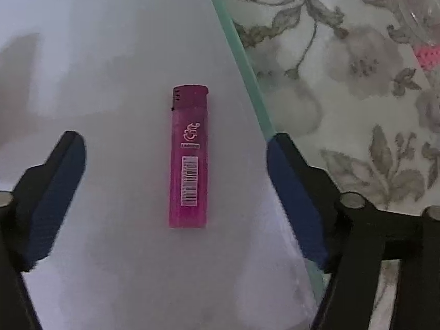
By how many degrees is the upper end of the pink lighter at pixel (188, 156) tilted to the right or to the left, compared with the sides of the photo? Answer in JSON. {"direction": "right", "degrees": 1}
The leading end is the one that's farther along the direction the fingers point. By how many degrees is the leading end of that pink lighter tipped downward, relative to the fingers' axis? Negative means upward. -45
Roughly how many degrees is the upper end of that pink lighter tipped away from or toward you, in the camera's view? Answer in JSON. {"direction": "away", "degrees": 11}
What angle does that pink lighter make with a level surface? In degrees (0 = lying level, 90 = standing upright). 1 degree
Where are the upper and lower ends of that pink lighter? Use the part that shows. (189, 84) and (187, 227)
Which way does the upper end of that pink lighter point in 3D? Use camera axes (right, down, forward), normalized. [-0.02, -0.99, 0.16]
